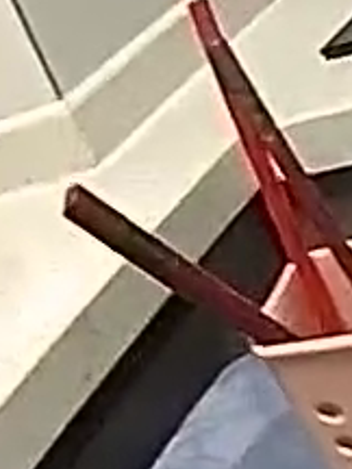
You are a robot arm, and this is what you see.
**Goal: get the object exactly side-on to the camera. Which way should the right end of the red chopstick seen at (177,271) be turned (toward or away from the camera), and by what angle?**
turn it 22 degrees toward the camera

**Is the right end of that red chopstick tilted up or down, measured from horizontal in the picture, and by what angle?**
33 degrees down

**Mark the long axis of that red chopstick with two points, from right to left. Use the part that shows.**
(291,346) and (64,196)

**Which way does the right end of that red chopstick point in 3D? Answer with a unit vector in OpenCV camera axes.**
x=0.78, y=0.52, z=0.36

